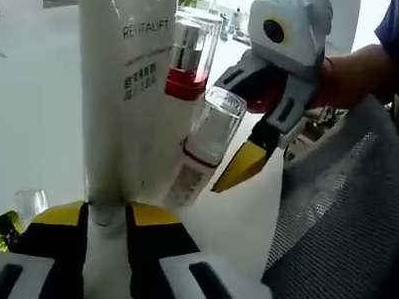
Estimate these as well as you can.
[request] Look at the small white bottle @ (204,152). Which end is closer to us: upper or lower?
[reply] Upper
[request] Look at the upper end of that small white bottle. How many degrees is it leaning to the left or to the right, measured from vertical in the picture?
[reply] 27 degrees right
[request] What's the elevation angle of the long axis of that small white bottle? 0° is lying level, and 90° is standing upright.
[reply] 85 degrees
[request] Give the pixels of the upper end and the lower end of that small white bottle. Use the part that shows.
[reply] (230,92) and (171,208)
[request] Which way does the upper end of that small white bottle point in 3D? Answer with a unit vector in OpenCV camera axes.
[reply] [0.36, -0.75, -0.55]
